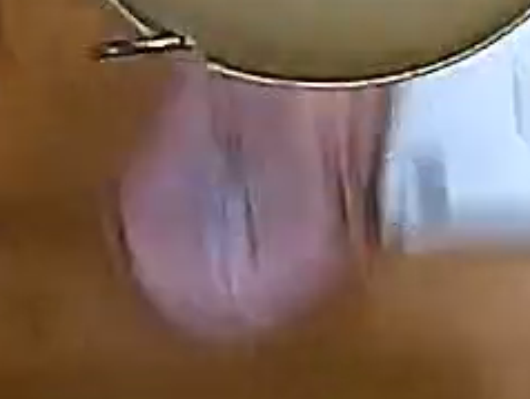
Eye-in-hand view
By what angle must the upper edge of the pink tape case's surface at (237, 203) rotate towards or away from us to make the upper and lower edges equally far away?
Turn it 6° towards us
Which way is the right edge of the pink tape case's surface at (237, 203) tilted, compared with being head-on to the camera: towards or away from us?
Towards us
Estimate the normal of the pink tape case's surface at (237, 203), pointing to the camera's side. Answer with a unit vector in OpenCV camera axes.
x=-0.17, y=-0.10, z=-0.98
